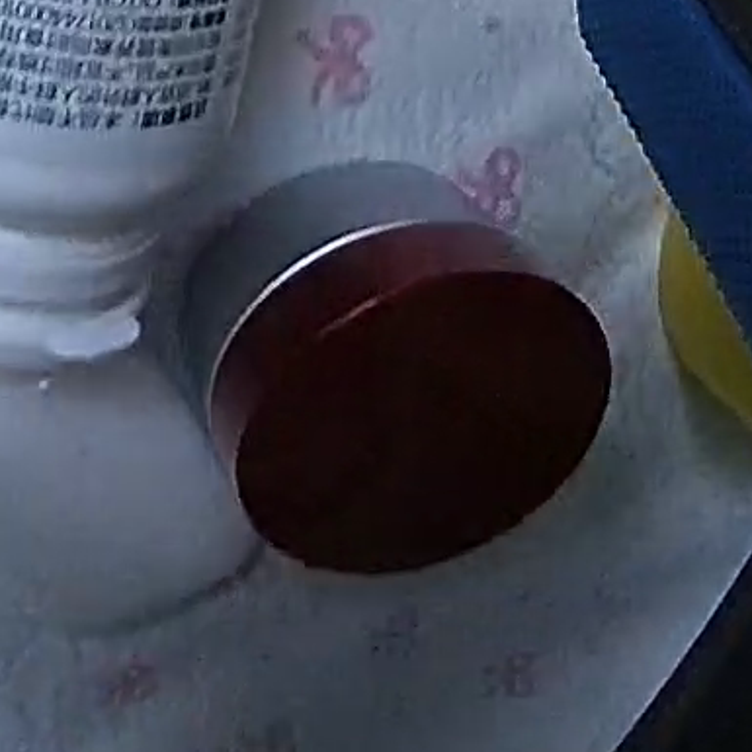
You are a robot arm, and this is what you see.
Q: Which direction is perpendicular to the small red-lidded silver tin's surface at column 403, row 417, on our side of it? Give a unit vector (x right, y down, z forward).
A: [0.30, 0.52, -0.80]
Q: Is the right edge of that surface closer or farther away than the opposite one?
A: Farther away
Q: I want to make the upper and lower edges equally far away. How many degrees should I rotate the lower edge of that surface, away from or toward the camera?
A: Turn it 35° toward the camera
